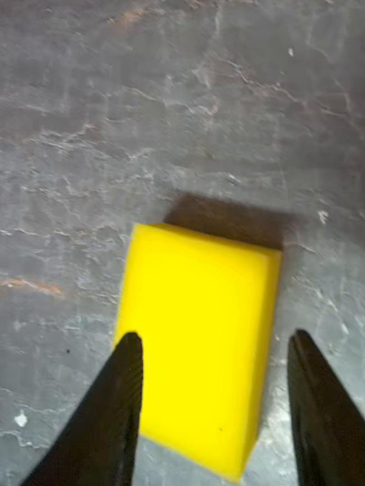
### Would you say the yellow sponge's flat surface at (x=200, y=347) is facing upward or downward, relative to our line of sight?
down

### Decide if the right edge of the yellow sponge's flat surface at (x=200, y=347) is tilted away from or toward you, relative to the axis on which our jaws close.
toward

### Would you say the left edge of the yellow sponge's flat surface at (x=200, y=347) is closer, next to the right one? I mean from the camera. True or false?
false

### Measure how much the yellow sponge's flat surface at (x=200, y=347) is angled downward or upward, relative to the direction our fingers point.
36° up

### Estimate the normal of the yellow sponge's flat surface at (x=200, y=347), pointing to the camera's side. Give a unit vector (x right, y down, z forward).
(-0.45, 0.08, -0.89)

